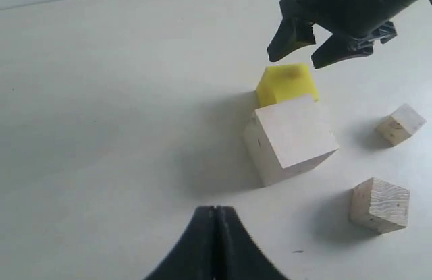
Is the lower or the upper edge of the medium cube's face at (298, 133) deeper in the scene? upper
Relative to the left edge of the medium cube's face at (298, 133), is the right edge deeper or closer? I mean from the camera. deeper
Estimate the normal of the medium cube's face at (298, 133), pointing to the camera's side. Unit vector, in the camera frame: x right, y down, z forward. (0.12, -0.40, -0.91)
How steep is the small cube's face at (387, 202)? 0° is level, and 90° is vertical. 1°
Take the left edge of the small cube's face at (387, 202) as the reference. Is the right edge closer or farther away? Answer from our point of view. farther away
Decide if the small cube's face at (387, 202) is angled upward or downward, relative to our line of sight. up
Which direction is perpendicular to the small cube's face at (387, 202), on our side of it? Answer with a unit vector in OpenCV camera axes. (0.12, -0.40, -0.91)
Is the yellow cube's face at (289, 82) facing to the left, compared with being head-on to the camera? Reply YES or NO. NO
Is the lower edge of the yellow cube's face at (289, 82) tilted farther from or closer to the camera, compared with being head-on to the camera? closer
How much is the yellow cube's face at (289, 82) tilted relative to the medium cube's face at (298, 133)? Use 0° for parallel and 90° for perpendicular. 1°
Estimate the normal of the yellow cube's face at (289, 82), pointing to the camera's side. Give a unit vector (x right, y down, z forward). (0.12, -0.39, -0.91)
